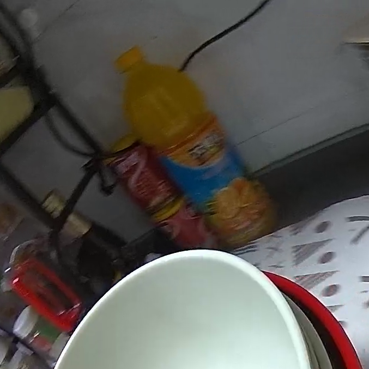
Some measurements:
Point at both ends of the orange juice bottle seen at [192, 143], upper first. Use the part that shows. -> [127, 50] and [258, 239]
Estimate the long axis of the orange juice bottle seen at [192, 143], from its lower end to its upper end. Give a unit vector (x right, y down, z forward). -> x=-0.58, y=-0.77, z=-0.26
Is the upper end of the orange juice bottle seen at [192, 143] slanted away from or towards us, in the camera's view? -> Towards us
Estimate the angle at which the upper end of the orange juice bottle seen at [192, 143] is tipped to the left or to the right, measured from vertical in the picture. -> 35° to the left
